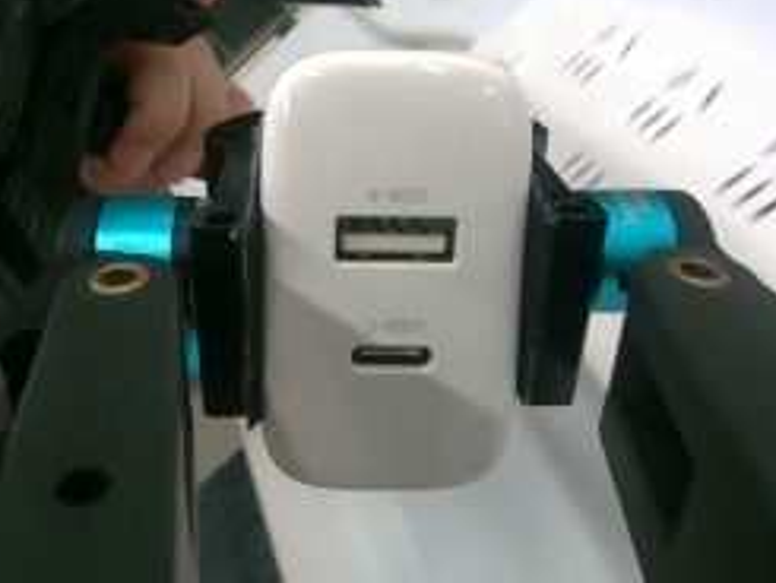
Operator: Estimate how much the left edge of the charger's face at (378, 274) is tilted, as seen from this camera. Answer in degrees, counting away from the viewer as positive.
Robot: -3
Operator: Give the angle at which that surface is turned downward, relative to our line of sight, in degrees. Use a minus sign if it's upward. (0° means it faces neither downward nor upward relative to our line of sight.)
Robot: 14
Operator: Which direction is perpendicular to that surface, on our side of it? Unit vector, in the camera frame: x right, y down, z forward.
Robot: (0.06, 0.27, -0.96)
